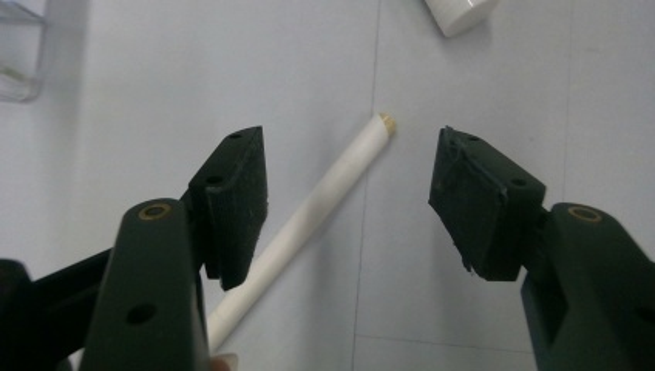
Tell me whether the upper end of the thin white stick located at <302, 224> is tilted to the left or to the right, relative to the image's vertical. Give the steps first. Ends: upper <390, 118>; lower <204, 343>
Result: Right
